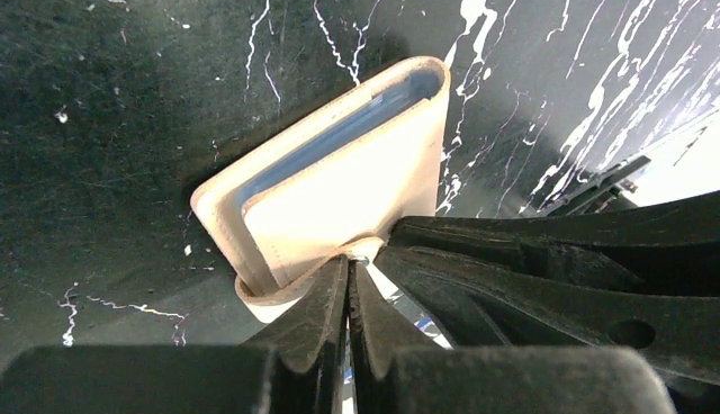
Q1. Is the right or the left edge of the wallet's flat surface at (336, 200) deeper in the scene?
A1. Right.

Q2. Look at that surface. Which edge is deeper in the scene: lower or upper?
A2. Lower.

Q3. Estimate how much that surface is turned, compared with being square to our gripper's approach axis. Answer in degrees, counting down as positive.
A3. 4

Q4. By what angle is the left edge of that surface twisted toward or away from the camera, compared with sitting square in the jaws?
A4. Toward by 36°.

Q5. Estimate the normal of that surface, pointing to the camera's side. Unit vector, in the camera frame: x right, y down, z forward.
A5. x=0.59, y=0.66, z=-0.47

